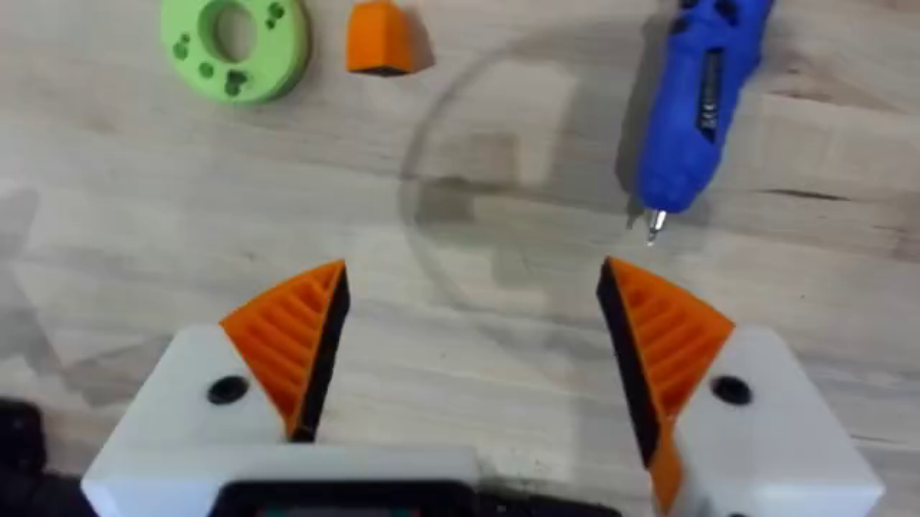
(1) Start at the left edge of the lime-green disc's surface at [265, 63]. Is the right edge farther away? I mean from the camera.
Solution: nope
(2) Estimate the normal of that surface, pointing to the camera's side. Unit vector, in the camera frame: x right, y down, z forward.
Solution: [-0.09, 0.29, -0.95]
